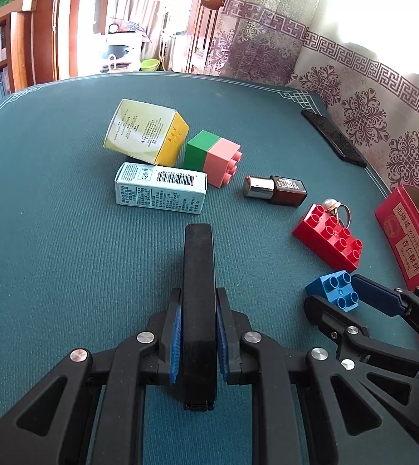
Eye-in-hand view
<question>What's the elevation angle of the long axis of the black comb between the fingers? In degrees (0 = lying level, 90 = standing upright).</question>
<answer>9 degrees.</answer>
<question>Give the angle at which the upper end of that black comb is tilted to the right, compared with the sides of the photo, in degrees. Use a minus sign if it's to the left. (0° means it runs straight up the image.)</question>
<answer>1</answer>
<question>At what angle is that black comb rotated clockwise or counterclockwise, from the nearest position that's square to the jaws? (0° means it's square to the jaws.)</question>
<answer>CW by 1 degree.</answer>
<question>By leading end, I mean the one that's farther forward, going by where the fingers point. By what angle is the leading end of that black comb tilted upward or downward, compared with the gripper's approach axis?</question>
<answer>Up by 51 degrees.</answer>
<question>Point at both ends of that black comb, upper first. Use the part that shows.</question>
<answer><200, 223> and <198, 411></answer>
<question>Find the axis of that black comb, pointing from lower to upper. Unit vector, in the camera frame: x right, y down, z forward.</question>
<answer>x=-0.01, y=-0.90, z=0.43</answer>
